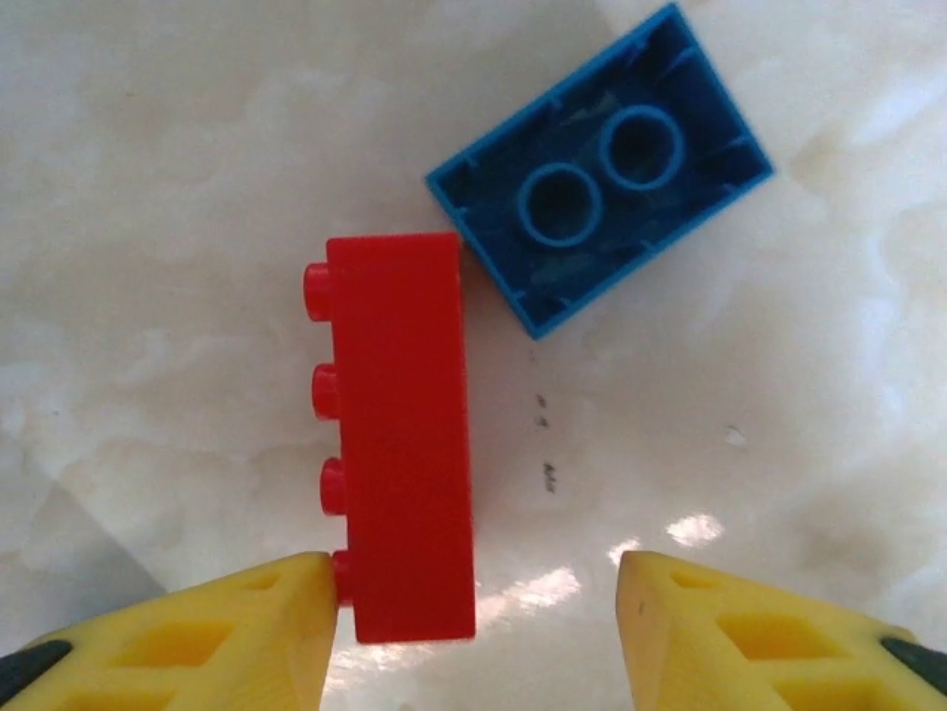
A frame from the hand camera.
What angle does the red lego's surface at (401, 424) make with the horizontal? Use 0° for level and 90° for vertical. 2°
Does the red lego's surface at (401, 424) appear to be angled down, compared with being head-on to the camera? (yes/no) yes
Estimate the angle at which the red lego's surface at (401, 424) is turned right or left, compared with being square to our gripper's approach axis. 1° right
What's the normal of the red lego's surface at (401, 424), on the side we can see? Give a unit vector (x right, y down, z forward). (0.02, 0.10, -0.99)
